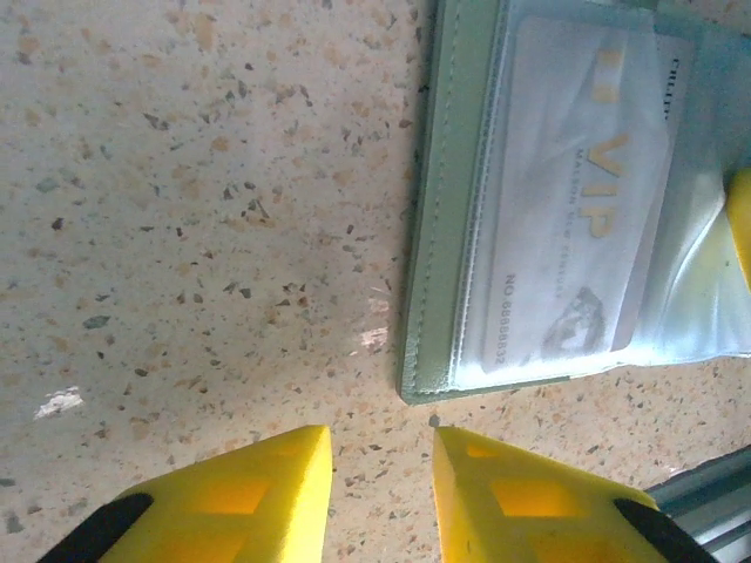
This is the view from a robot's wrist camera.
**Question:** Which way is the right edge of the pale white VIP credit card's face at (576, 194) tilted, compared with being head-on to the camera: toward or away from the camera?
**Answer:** Away from the camera.

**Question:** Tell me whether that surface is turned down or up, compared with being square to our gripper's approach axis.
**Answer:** Up.

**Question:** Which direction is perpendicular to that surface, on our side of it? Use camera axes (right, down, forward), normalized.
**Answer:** (0.30, 0.25, -0.92)

